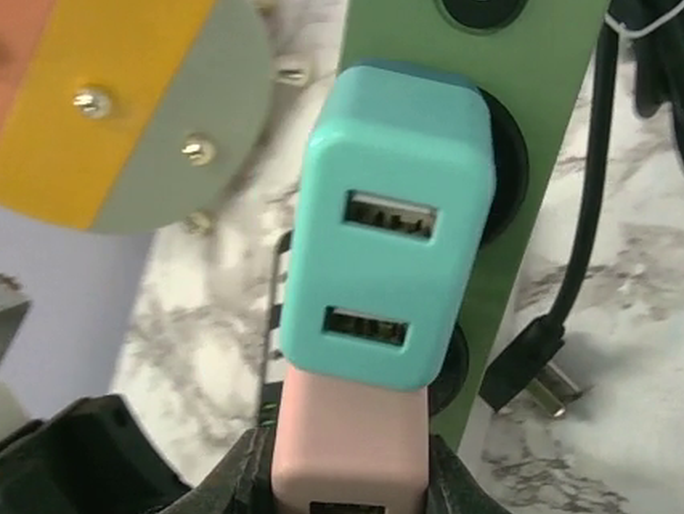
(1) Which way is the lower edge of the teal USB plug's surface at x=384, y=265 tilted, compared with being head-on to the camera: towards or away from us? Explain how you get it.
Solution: Normal (right, down, forward): (-0.14, 0.36, -0.92)
Result: away
